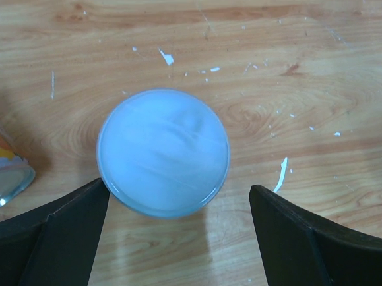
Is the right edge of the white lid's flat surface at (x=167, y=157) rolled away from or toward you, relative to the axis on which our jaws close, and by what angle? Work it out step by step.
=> Normal (right, down, forward): x=0.19, y=-0.20, z=-0.96
Line between the fingertips: x=1.00, y=0.02, z=0.03
Result: Away by 9 degrees.
